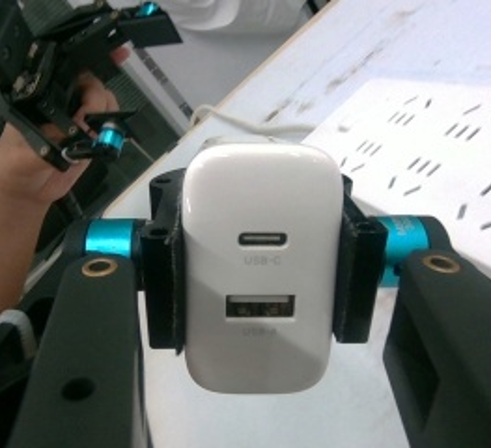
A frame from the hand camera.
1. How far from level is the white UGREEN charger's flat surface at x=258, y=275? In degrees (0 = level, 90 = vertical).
67°
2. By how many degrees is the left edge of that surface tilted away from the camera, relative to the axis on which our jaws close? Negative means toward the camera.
3
